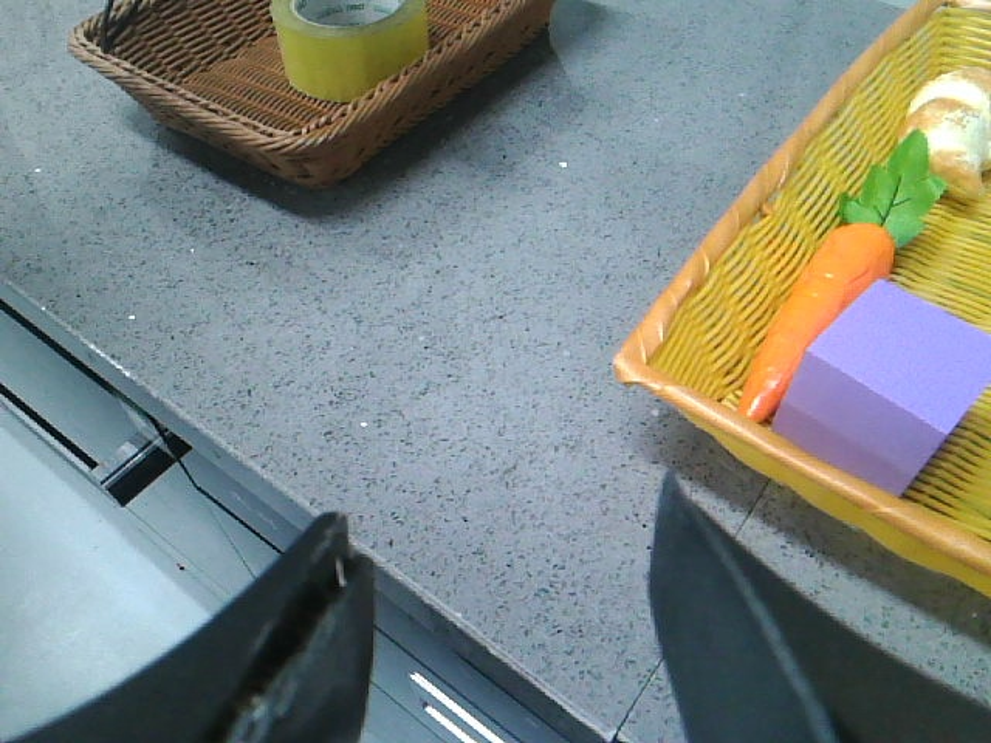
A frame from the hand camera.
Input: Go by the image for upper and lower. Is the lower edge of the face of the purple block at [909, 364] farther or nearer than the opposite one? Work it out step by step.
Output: Normal (right, down, forward): (-0.02, -0.62, -0.78)
Result: nearer
